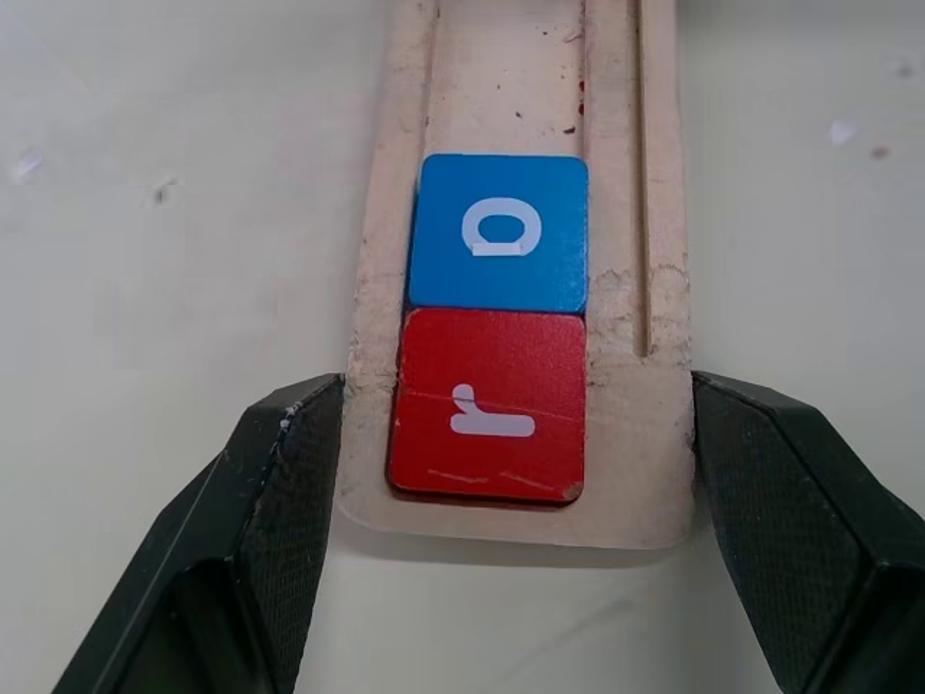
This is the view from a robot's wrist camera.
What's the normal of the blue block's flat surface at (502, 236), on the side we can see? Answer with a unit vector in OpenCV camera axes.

(-0.06, -0.35, -0.94)

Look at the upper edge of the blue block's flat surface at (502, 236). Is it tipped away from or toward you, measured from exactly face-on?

Away.

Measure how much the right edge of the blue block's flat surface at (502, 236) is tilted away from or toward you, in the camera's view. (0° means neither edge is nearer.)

0 degrees.

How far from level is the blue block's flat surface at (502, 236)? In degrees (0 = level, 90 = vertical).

4 degrees.

